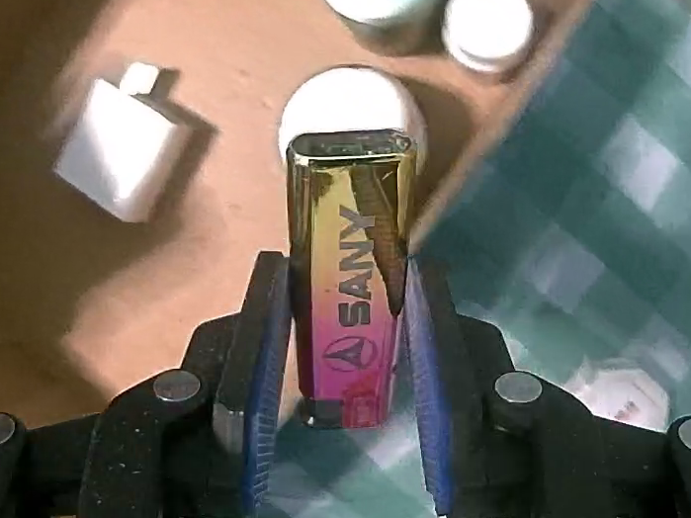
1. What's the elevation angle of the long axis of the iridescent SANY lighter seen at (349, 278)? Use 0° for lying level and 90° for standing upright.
16°.
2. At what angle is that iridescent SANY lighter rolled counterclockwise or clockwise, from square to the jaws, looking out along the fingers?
2° clockwise.
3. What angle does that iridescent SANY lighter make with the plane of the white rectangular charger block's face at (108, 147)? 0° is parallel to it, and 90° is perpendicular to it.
14°.
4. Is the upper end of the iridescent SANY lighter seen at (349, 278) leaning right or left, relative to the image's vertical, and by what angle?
3° right.
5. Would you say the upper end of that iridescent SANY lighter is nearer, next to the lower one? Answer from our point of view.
Yes.
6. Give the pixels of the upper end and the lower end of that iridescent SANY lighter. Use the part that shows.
(356, 128) and (341, 428)
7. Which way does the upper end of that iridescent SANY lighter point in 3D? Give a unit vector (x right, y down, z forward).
x=0.04, y=-0.90, z=-0.43
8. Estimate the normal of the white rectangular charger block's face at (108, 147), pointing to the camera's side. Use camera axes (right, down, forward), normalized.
x=-0.11, y=0.18, z=-0.98
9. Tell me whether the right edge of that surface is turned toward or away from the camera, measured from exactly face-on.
Toward.
